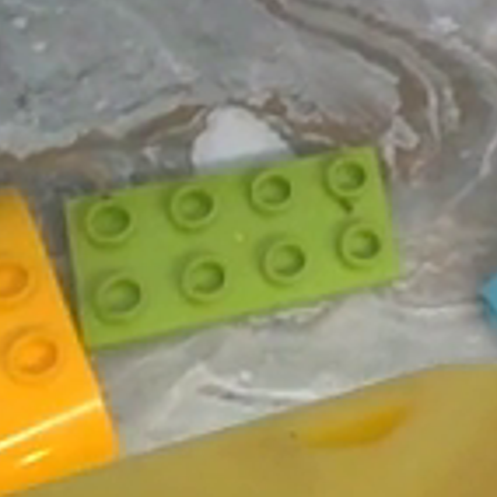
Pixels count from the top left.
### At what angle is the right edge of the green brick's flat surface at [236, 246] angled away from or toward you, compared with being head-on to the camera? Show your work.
Normal (right, down, forward): (0.09, -0.22, -0.97)
Result: 5 degrees away

